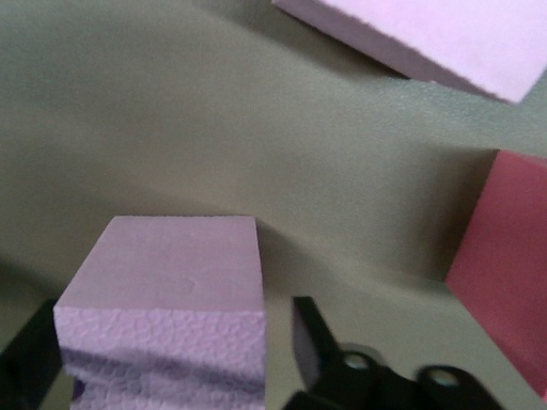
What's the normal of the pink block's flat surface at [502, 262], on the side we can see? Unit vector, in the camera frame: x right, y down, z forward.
[-0.97, -0.22, -0.13]
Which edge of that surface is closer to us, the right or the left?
the right edge
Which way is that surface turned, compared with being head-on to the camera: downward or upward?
upward
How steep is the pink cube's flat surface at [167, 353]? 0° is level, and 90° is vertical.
1°
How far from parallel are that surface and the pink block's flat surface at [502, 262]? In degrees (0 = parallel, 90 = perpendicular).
88°
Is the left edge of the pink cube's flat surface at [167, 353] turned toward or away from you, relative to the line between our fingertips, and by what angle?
away from me by 5°
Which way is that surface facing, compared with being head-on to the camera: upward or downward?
downward
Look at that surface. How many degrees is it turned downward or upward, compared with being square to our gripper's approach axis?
downward by 8°
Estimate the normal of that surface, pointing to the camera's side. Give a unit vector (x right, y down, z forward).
[0.07, 0.36, -0.93]
